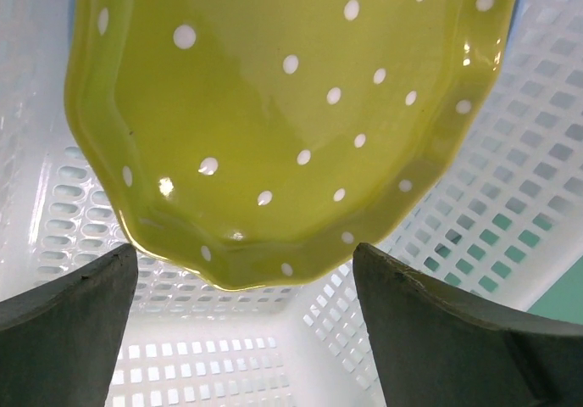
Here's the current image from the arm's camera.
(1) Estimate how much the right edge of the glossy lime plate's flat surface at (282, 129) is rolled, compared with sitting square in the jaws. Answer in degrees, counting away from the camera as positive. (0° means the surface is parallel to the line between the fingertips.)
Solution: 26
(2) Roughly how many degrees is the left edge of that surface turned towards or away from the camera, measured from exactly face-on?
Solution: Towards by 33 deg.
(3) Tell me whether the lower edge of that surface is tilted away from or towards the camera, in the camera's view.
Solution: Away.
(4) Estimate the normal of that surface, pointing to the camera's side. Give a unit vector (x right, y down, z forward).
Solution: (0.53, 0.47, -0.71)
